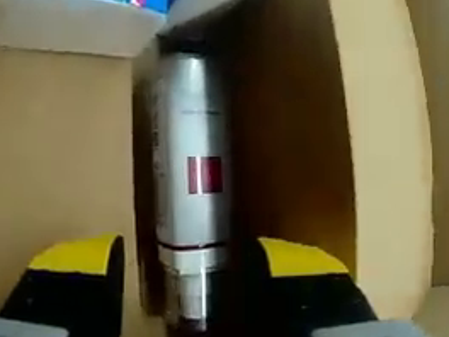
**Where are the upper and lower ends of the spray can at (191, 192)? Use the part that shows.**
(186, 53) and (194, 329)

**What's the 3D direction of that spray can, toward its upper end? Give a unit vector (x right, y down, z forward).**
(-0.04, -1.00, 0.00)

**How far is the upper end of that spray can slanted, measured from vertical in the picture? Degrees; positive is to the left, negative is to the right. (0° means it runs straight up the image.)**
2

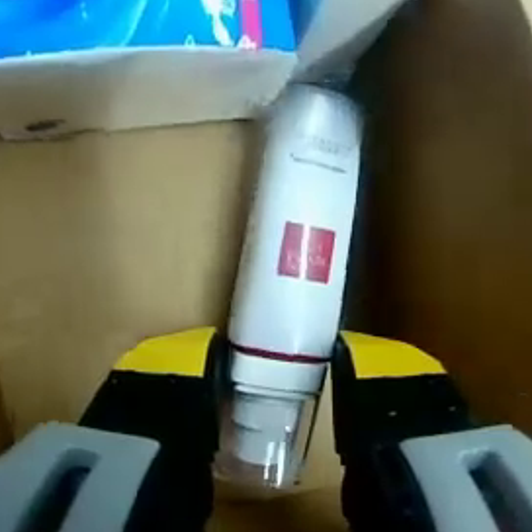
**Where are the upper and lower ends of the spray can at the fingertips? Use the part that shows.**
(318, 87) and (257, 484)

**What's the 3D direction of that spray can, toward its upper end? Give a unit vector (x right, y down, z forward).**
(0.15, -0.99, 0.04)

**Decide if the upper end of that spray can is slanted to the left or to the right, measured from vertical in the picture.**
Right

